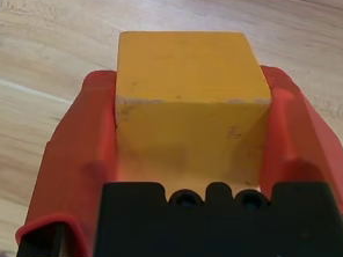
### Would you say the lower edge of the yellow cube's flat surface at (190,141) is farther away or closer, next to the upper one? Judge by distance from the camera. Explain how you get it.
Normal (right, down, forward): [0.02, 0.65, -0.76]
Result: farther away

